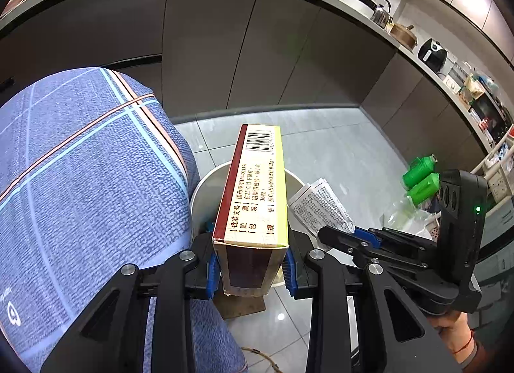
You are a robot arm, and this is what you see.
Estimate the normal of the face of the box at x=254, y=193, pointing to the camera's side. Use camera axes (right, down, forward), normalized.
x=0.08, y=-0.71, z=-0.70
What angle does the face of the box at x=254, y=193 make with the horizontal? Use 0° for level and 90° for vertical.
18°
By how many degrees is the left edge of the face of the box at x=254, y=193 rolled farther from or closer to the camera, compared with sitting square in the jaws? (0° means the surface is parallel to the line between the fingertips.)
3° closer
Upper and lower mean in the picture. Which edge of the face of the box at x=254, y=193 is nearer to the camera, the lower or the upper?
lower
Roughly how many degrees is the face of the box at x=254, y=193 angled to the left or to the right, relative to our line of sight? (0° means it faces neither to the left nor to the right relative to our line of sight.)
6° right
